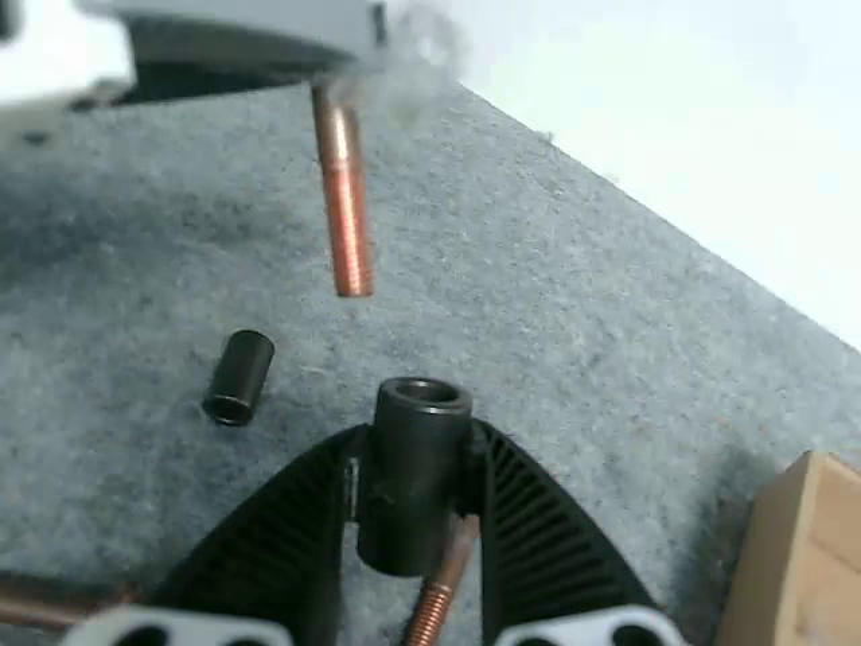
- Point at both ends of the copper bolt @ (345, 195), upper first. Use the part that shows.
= (336, 85) and (353, 296)
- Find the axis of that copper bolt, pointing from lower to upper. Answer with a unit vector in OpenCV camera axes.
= [-0.07, -0.99, -0.08]
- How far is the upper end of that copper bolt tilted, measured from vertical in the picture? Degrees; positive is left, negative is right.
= 5
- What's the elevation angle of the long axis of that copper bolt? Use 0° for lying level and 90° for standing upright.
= 45 deg
